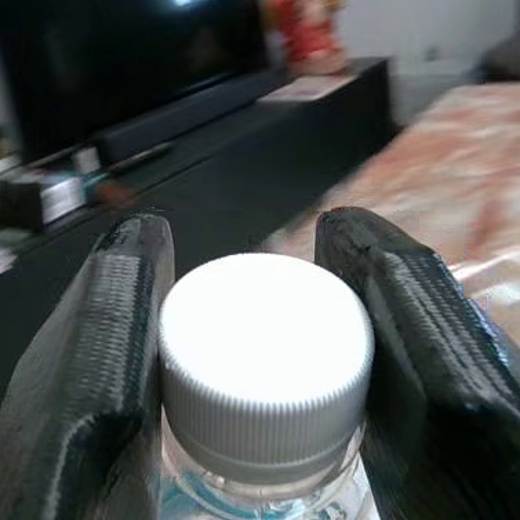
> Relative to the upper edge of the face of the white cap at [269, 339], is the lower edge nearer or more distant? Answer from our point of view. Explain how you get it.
Normal (right, down, forward): x=-0.01, y=-0.77, z=-0.64
Result: Nearer
